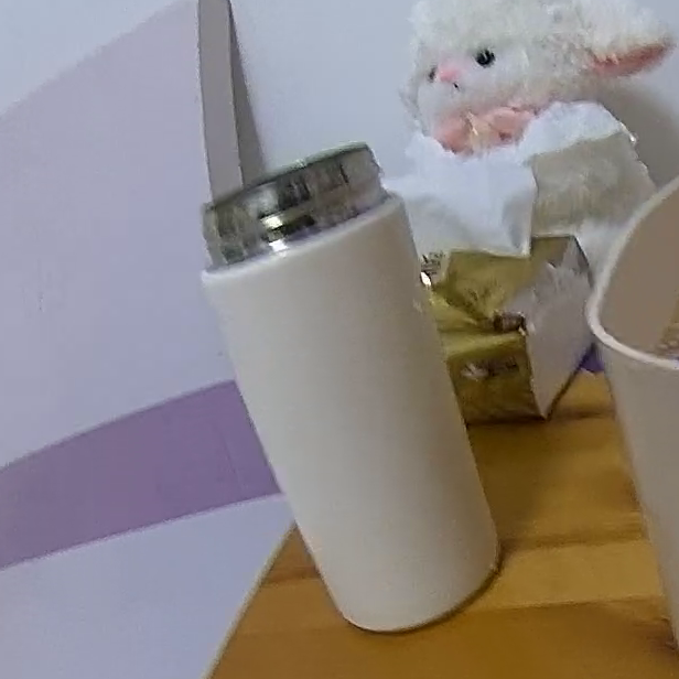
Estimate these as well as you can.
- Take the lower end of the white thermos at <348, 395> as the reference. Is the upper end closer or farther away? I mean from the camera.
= closer
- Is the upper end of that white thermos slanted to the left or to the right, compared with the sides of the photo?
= left
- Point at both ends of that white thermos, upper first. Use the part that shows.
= <289, 166> and <427, 622>
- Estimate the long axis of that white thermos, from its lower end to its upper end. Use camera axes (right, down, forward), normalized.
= x=-0.30, y=-0.91, z=-0.30
